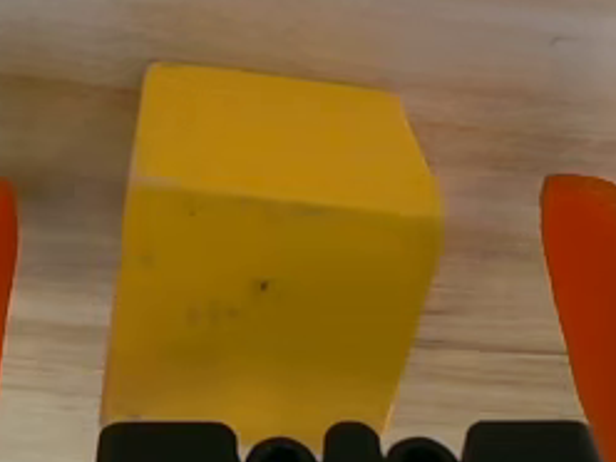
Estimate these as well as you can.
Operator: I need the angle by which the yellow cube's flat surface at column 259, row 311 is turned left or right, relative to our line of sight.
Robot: 2° right.
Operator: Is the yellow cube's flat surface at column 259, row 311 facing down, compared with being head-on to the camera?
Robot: Yes.
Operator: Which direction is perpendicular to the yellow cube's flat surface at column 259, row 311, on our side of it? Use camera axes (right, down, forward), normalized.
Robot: [0.07, 0.54, -0.84]
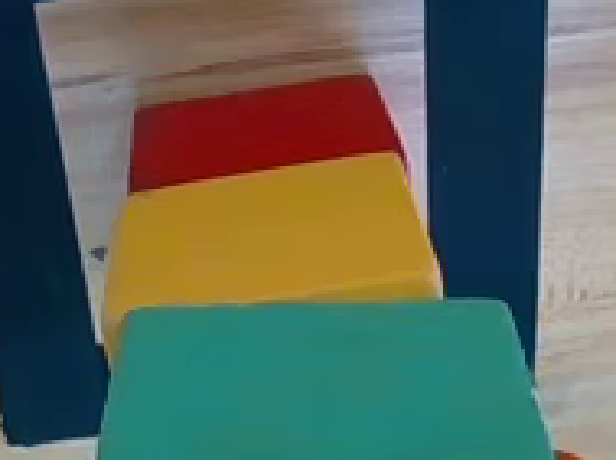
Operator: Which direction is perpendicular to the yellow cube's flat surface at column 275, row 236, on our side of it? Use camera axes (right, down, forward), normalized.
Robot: [-0.13, -0.87, -0.47]
